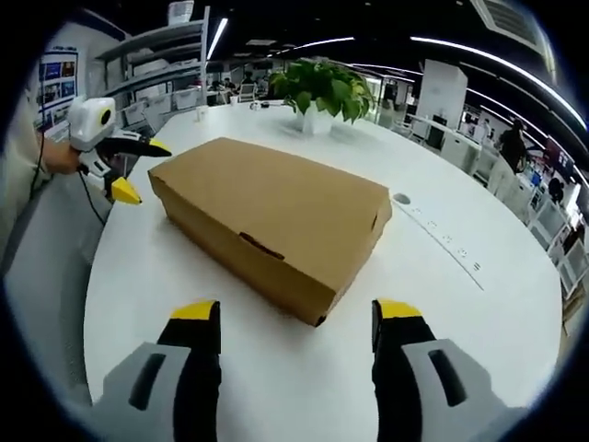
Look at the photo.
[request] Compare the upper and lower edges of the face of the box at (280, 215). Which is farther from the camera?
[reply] The upper edge
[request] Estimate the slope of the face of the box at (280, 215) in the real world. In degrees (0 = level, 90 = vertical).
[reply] 1 degree
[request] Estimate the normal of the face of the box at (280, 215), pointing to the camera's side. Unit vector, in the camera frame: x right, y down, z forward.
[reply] x=0.03, y=-0.74, z=-0.67
